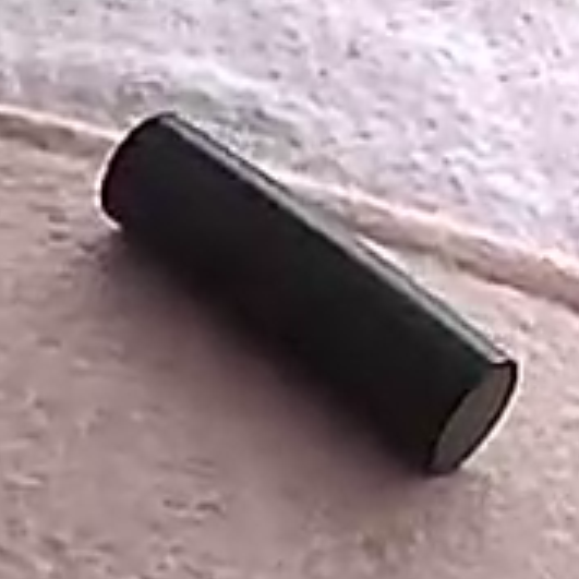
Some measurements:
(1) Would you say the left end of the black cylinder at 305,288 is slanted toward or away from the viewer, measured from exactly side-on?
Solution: Away from the viewer.
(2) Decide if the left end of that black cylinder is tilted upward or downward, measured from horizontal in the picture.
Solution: Upward.
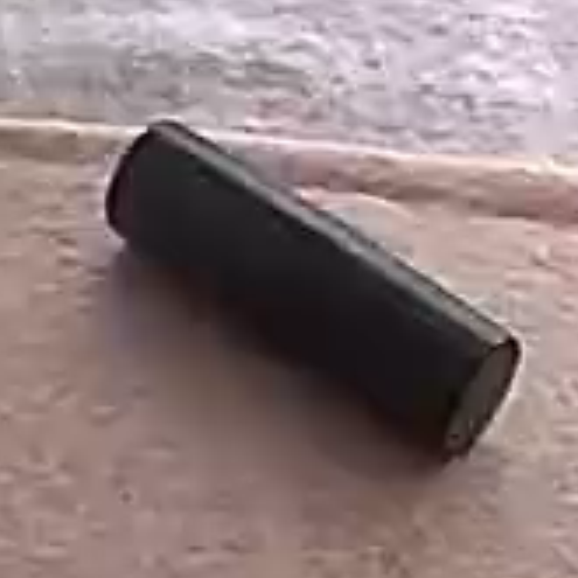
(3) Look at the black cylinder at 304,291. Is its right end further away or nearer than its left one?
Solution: Nearer.
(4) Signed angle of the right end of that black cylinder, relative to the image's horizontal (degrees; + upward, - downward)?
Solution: -33
